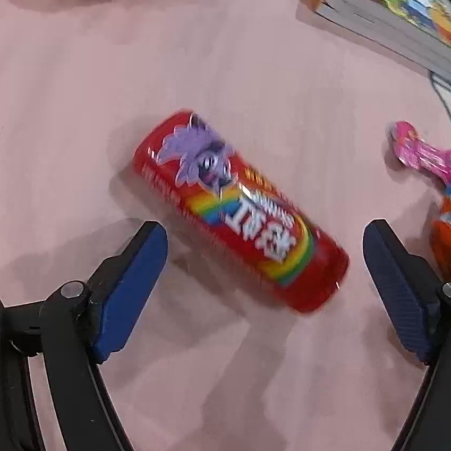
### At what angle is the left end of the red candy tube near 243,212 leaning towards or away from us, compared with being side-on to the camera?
7° towards

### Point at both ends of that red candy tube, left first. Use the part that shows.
155,128 and 334,292

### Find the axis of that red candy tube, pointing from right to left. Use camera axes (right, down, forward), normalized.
(-0.73, -0.67, -0.09)

